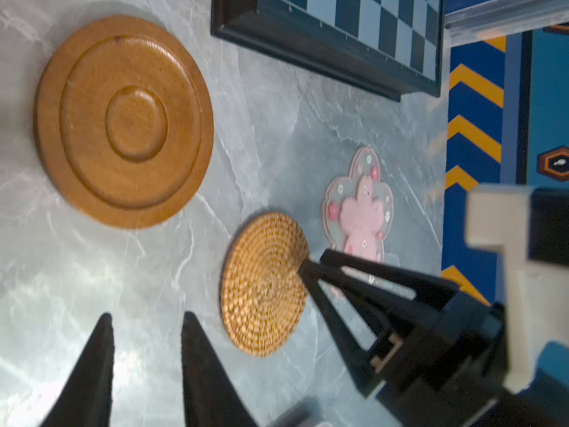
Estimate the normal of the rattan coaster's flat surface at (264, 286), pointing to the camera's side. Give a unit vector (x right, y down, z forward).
(0.82, 0.11, -0.56)
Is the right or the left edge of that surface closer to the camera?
left
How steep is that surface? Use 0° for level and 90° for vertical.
1°
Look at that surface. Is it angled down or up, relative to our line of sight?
down
